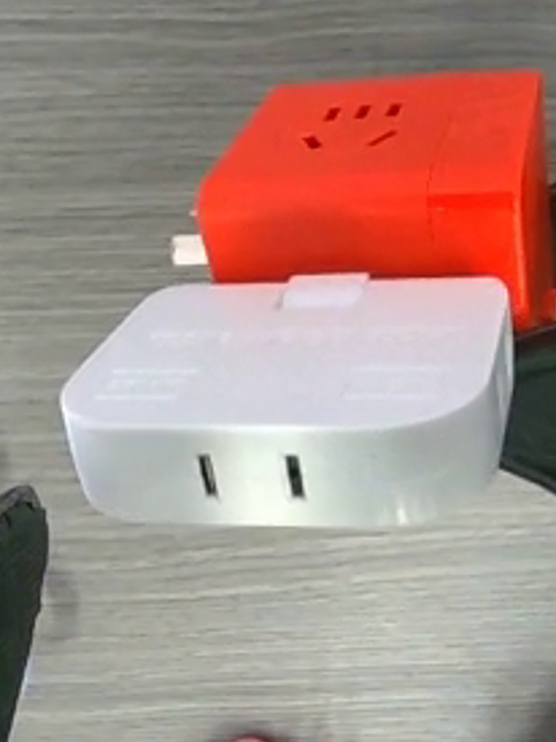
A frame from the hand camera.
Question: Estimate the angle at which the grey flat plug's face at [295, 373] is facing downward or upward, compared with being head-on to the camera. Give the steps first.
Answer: Normal (right, down, forward): (-0.15, -0.88, -0.46)
Result: upward by 62°

